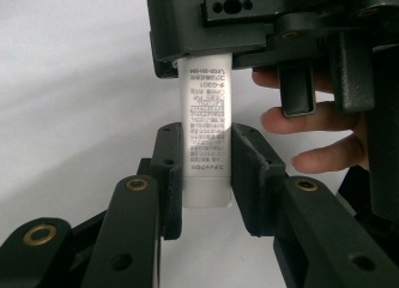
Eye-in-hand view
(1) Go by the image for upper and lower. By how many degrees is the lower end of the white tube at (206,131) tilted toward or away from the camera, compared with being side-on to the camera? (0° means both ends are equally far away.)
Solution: 3 degrees away.
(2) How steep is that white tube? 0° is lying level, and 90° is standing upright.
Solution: 27 degrees.
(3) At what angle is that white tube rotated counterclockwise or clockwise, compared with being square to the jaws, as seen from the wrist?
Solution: 3 degrees counterclockwise.
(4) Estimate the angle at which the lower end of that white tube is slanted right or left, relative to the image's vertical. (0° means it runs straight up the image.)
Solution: 2 degrees right.
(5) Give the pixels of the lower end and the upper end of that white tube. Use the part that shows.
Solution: (209,207) and (203,54)
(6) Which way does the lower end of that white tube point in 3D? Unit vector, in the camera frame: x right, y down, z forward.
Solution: x=0.04, y=0.99, z=0.09
